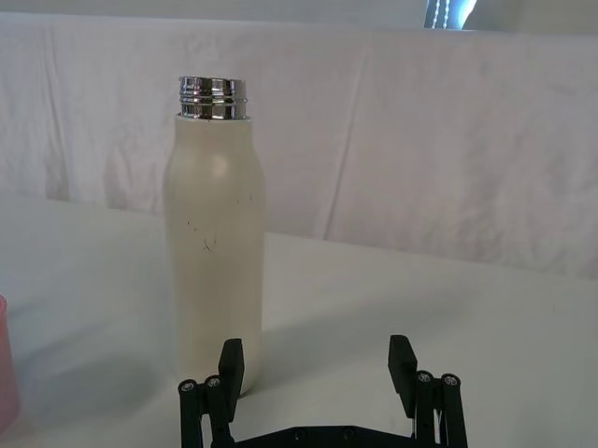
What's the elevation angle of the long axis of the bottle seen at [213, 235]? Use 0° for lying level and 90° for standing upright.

85°

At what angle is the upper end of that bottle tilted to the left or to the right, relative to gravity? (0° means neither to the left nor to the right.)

0°

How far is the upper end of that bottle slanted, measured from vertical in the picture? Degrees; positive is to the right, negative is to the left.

-1

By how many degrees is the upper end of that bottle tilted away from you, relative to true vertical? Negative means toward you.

5

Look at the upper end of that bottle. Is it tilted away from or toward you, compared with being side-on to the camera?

Toward me

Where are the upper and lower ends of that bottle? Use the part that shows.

[210, 77] and [217, 394]

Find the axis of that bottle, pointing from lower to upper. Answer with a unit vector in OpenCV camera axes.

x=0.04, y=-0.96, z=-0.26

